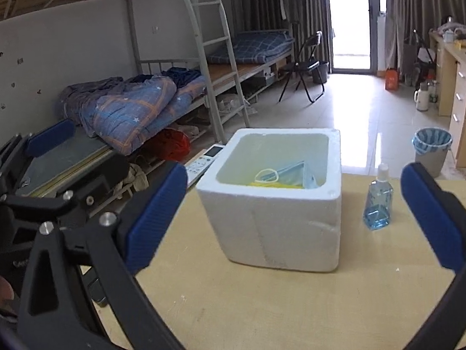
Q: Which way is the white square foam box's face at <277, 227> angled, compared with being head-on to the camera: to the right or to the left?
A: left
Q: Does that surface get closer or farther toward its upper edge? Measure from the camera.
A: closer
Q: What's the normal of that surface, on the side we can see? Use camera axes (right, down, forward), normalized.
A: x=-0.34, y=0.60, z=-0.73
